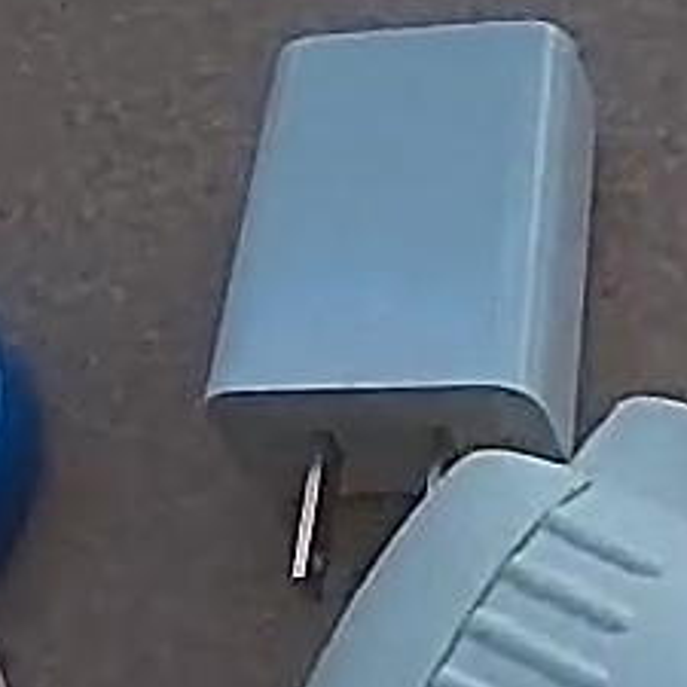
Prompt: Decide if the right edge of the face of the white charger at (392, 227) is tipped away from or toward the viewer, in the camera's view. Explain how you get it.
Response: Normal (right, down, forward): x=-0.27, y=-0.50, z=-0.82
Result: toward

